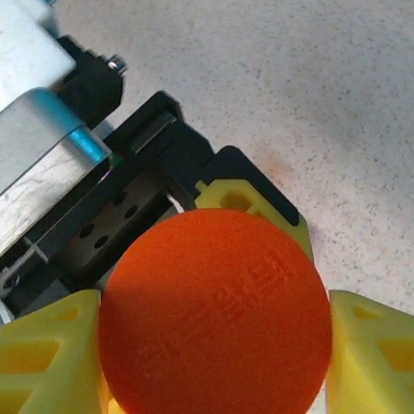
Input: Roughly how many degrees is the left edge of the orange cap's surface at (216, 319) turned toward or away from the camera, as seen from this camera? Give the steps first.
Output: Normal (right, down, forward): [-0.01, -0.22, -0.98]
Result: 0°
